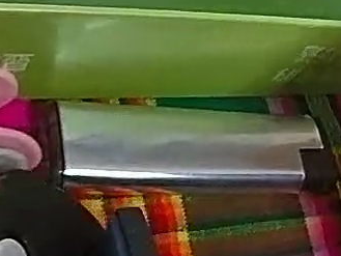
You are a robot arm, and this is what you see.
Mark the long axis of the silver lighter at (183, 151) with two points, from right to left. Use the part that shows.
(319, 158) and (48, 142)
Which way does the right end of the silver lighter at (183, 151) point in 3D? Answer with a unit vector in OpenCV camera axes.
(0.90, 0.07, 0.43)
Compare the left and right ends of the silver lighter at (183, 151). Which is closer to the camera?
left
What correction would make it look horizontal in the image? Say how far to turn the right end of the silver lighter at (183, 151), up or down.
turn it 3 deg up
